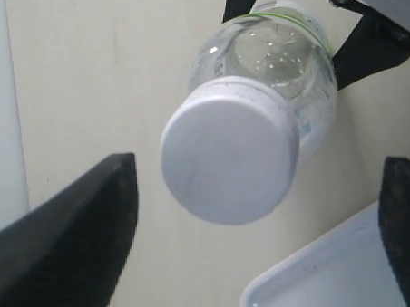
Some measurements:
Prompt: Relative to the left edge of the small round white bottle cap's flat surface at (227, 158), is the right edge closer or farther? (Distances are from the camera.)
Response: Closer.

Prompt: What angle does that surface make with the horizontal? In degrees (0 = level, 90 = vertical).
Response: 20 degrees.

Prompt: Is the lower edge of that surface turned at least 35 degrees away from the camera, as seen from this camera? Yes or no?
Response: No.

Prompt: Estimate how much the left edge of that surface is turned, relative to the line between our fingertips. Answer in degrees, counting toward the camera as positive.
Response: -10

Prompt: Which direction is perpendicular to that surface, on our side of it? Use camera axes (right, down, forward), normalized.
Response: (-0.28, 0.33, -0.90)

